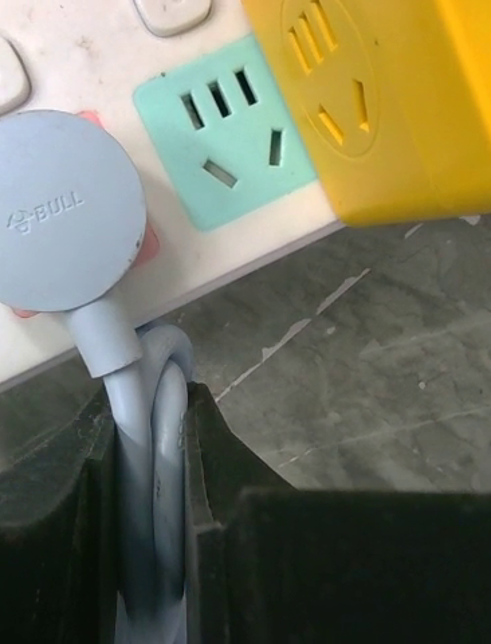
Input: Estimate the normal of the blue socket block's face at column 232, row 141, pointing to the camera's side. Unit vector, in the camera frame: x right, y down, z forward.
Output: x=0.15, y=0.11, z=-0.98
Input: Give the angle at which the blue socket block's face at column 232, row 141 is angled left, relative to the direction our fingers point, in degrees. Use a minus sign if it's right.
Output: -3
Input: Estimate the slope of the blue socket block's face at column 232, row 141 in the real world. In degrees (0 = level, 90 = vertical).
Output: 23 degrees
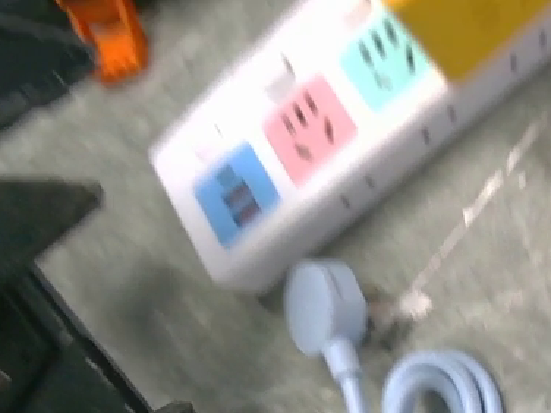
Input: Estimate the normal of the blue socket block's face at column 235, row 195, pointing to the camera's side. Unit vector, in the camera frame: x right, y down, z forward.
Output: x=-0.57, y=-0.23, z=-0.79
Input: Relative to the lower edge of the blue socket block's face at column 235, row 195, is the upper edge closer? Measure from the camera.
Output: no
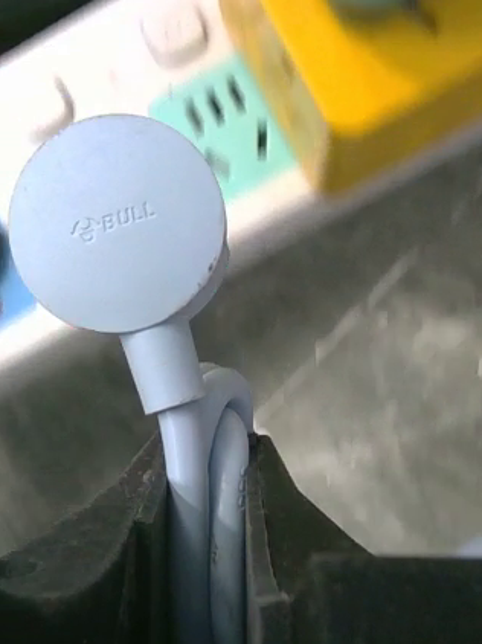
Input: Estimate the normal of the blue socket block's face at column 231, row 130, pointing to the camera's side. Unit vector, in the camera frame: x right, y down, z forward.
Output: x=-0.16, y=-0.09, z=-0.98
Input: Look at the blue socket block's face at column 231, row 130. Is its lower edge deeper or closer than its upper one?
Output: closer
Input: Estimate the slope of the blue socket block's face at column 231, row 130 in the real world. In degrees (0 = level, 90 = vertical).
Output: 16 degrees
